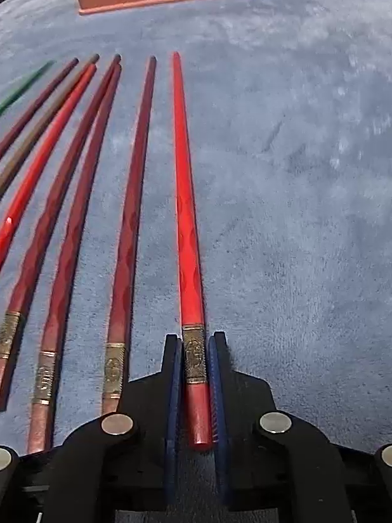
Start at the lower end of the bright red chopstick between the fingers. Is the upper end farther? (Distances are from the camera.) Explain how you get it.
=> Ends: upper (176, 52); lower (201, 450)
Axis, lower to upper (right, down, forward): [-0.06, -0.82, 0.57]
Result: Yep
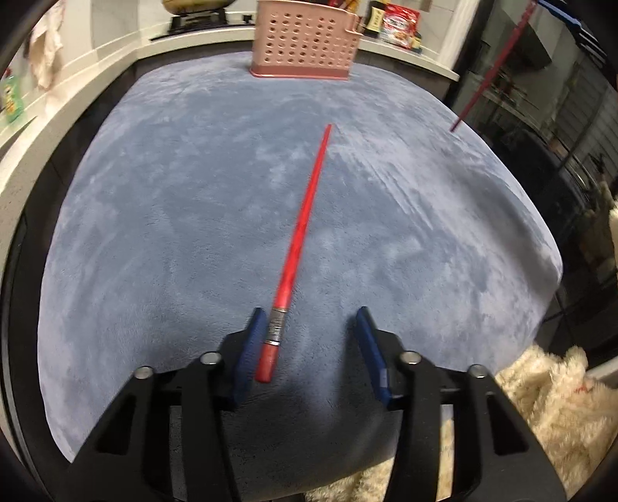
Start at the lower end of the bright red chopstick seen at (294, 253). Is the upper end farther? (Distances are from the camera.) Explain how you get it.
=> Ends: upper (330, 124); lower (262, 382)
Axis, lower to upper (right, down, forward): [0.19, -0.82, 0.54]
Result: Yep
